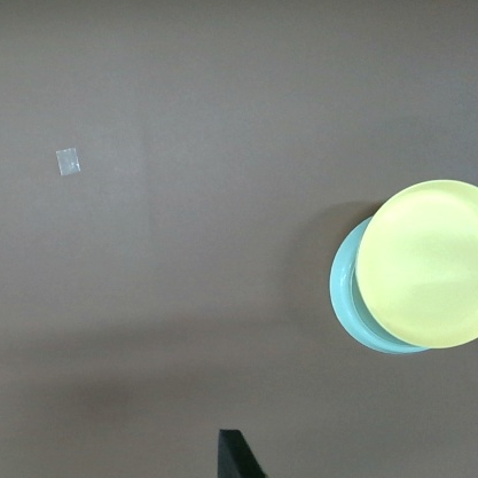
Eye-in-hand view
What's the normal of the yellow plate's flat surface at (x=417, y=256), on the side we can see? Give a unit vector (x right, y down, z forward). [0.19, 0.00, -0.98]
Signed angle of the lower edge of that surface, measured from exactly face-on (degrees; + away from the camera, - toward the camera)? 3
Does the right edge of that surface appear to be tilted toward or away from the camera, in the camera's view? Away.
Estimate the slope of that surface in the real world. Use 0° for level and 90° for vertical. 4 deg.
